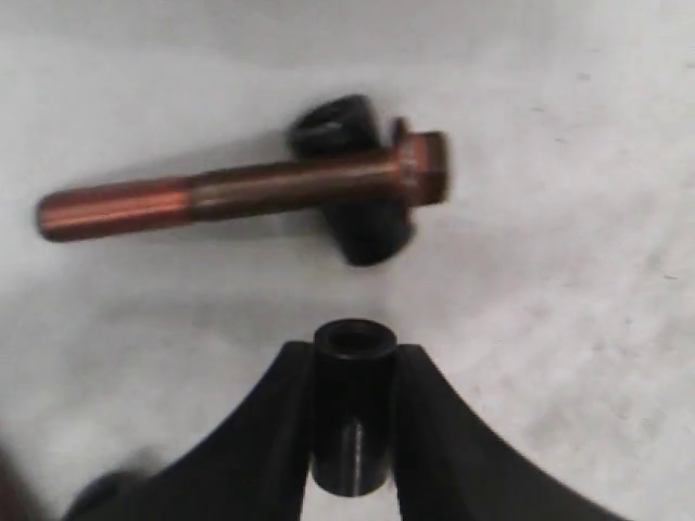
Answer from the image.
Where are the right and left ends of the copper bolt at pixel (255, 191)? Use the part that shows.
(447, 164) and (36, 221)
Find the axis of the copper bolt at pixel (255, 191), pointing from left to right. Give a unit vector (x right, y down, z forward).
x=0.99, y=-0.14, z=0.03
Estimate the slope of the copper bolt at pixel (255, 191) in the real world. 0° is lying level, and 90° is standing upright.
18 degrees
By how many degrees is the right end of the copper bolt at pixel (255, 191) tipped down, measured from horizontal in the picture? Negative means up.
-8
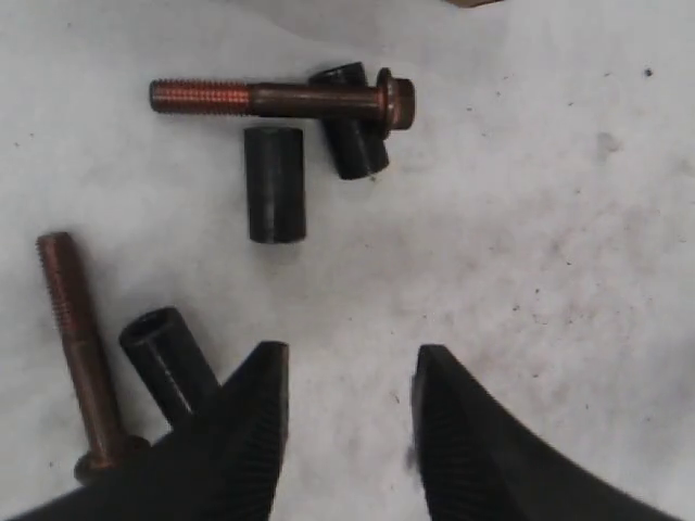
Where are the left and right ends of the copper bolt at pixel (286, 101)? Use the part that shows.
(149, 95) and (415, 106)
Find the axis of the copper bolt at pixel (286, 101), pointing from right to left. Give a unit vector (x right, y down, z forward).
x=-0.98, y=0.02, z=-0.19
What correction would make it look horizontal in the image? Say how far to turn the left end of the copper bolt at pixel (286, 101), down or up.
turn it down by 2 degrees
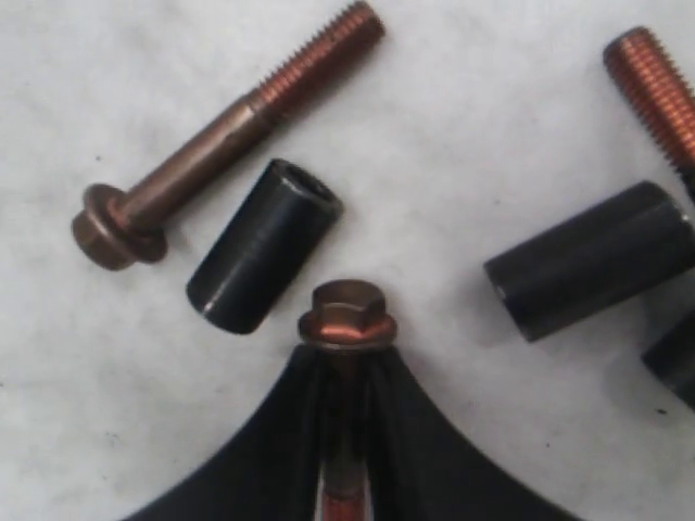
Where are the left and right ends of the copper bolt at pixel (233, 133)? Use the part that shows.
(87, 255) and (375, 13)
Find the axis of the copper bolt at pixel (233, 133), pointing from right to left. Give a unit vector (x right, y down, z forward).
x=-0.78, y=0.59, z=0.19
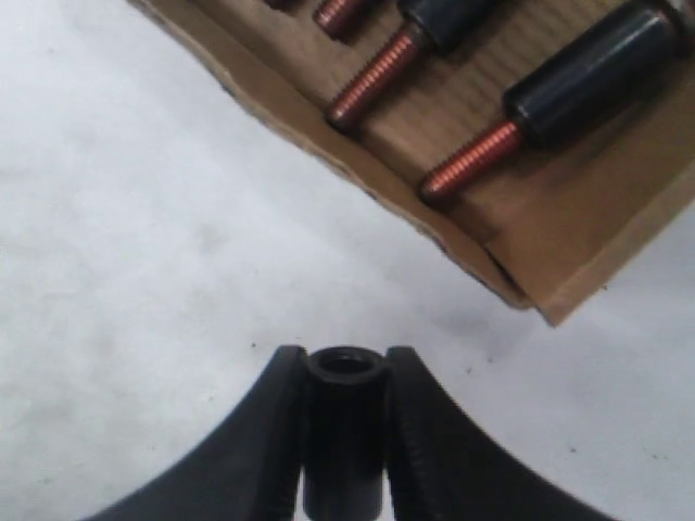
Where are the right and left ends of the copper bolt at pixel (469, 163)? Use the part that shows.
(519, 128) and (421, 197)
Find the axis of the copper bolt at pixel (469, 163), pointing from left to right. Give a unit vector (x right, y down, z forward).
x=0.76, y=-0.53, z=-0.37
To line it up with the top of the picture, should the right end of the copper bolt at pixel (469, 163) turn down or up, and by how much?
turn it down by 35 degrees
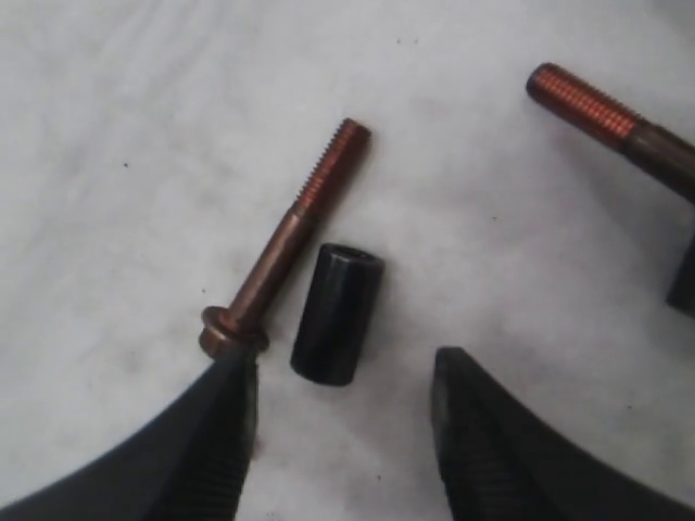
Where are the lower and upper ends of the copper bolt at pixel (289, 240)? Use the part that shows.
(215, 359) and (361, 124)
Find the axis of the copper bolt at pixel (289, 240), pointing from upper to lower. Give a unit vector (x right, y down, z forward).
x=-0.53, y=0.83, z=0.15
